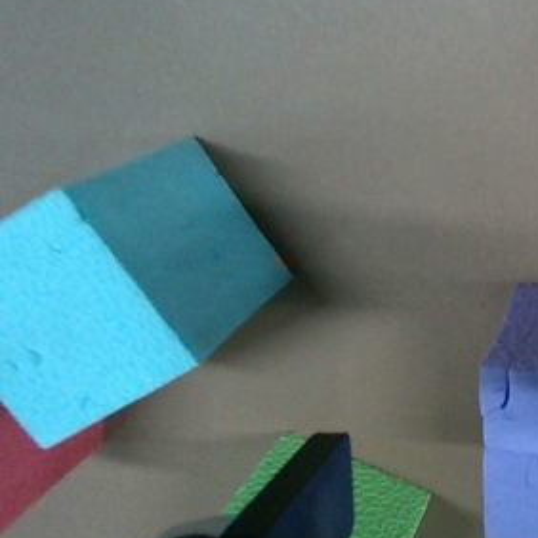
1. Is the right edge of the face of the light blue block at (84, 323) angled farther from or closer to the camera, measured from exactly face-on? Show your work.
Normal (right, down, forward): (-0.42, 0.38, -0.82)
Result: Closer.
